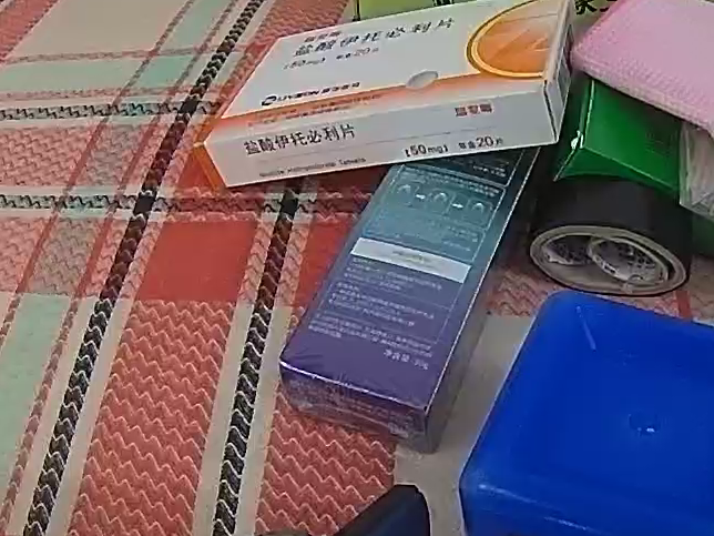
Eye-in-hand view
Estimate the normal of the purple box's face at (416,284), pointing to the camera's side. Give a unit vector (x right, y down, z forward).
x=-0.09, y=-0.67, z=-0.74
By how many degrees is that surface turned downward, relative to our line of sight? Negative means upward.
-41
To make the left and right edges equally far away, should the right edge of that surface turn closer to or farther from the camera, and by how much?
Turn it 3 degrees farther from the camera
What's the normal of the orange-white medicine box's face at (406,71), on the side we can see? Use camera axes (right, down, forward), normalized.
x=-0.37, y=-0.70, z=-0.61
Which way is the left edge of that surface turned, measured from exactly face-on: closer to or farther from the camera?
Farther
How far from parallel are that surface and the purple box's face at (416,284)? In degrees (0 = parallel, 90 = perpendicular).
18 degrees
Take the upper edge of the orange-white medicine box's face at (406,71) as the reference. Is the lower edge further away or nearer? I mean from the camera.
Nearer
